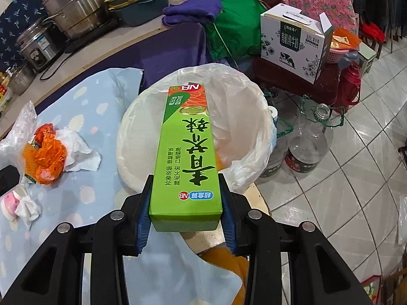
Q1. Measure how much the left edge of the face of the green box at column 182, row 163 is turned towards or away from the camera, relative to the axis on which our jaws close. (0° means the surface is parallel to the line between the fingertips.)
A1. 3 degrees away

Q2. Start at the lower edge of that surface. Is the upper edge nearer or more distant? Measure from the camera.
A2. more distant

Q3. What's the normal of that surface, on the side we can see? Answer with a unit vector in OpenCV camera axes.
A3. x=0.02, y=-0.68, z=-0.73

